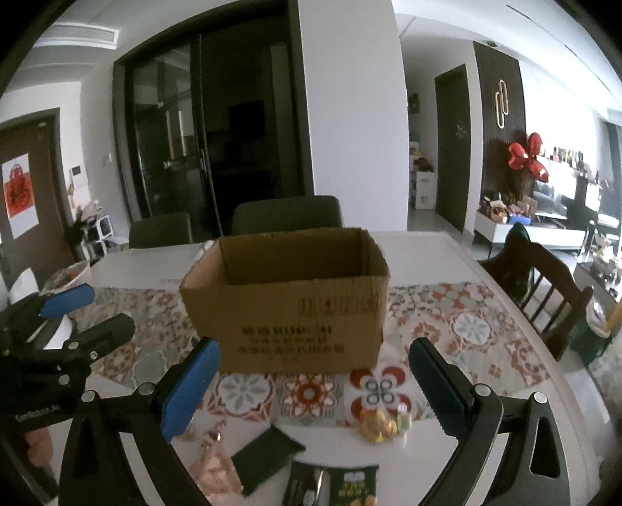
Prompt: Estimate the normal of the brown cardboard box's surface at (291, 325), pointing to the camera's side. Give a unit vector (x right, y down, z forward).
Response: [-0.02, 0.44, -0.90]

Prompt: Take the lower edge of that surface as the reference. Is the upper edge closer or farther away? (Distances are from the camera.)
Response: Closer

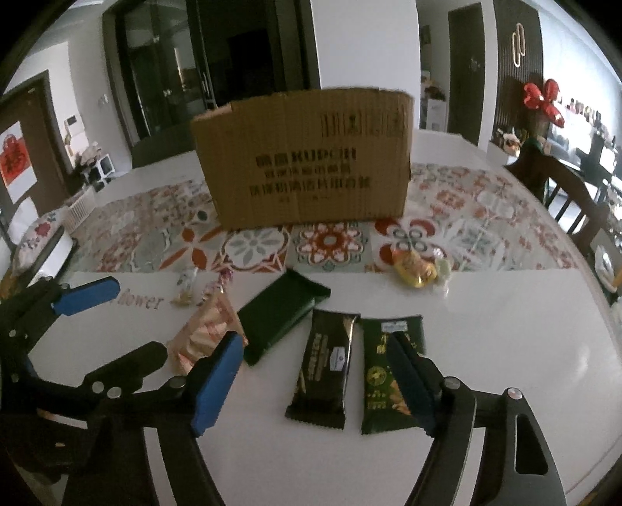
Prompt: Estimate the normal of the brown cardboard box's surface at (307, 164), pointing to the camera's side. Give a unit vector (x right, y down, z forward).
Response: [-0.03, 0.69, -0.73]

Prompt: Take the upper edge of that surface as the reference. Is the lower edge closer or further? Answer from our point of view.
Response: Further

